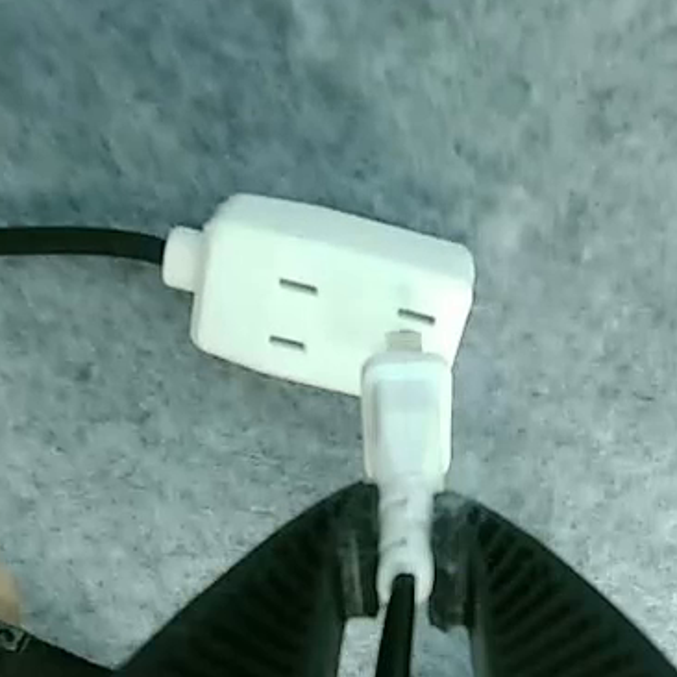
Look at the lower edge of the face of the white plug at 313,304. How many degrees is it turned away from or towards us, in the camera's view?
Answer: away from us by 23°
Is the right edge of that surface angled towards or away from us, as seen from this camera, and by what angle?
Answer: towards us by 13°
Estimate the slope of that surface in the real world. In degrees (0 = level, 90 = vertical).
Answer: 5°
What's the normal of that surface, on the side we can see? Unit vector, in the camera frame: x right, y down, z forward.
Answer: (-0.18, 0.42, -0.89)
